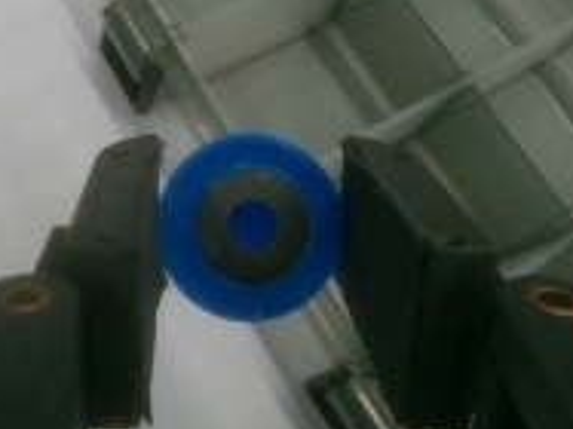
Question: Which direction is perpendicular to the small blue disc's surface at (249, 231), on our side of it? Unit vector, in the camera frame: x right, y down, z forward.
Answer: [0.12, 0.10, -0.99]

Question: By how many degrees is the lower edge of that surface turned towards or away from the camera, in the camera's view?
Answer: Away from the camera by 7°

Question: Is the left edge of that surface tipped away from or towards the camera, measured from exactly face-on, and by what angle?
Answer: Towards the camera by 4°

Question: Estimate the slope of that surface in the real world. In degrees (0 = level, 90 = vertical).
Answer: 22°

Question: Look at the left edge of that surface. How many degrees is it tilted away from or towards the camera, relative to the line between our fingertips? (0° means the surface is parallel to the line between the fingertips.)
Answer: Away from the camera by 2°

